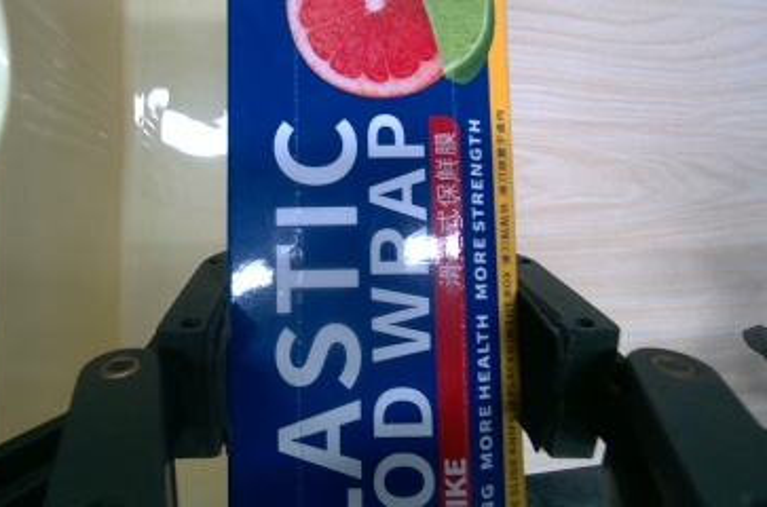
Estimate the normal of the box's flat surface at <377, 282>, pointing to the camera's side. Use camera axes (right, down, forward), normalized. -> [0.16, -0.07, -0.99]
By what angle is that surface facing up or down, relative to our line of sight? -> Up by 1 degree
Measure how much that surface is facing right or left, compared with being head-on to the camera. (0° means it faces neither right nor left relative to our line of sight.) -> Right by 8 degrees
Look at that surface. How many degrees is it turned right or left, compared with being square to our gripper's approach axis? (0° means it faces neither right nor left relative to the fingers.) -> Right by 1 degree
